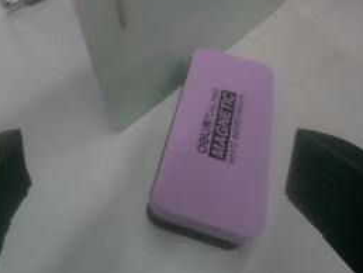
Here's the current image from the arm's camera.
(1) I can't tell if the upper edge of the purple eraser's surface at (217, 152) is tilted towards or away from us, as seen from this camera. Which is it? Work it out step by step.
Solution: Normal (right, down, forward): (0.21, -0.54, -0.81)
Result: Away from us
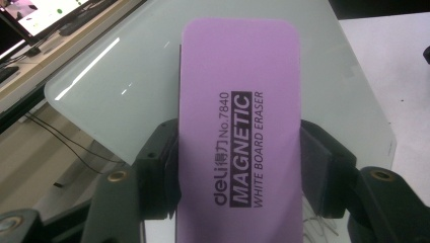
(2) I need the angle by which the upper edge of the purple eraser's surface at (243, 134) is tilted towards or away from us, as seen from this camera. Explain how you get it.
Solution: Normal (right, down, forward): (0.06, -0.06, -1.00)
Result: 0°
